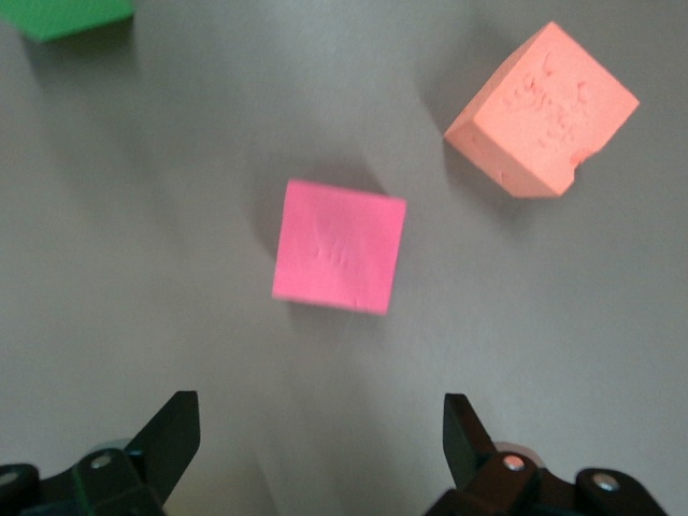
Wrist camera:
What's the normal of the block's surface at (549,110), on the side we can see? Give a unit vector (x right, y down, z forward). [0.01, 0.14, -0.99]
